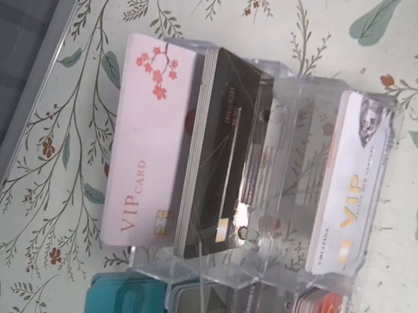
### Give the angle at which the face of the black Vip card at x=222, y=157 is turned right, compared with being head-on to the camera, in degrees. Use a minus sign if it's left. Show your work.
Normal (right, down, forward): [0.77, 0.17, -0.61]
Result: 54

